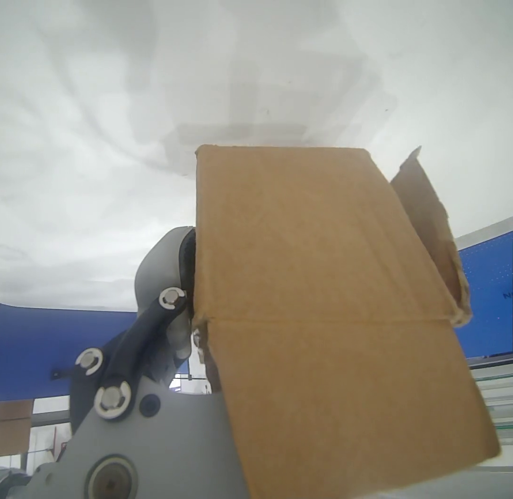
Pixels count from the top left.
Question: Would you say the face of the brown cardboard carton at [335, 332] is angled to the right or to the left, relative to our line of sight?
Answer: Right.

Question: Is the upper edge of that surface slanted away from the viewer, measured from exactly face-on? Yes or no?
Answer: Yes.

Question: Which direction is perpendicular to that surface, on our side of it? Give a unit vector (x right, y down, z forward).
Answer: x=0.21, y=-0.52, z=-0.83

